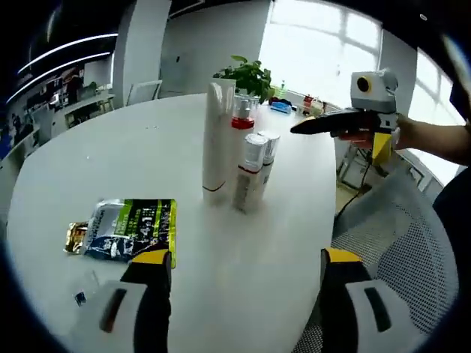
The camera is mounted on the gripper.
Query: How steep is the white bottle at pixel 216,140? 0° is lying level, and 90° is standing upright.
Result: 88°
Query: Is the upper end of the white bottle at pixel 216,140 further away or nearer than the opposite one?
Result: nearer
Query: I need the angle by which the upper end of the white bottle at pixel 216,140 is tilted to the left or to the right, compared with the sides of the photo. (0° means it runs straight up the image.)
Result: right by 4°
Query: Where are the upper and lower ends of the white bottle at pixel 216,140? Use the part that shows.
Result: 222,79 and 214,203
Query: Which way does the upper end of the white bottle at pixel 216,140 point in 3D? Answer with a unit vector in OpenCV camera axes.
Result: [0.10, -0.80, -0.59]
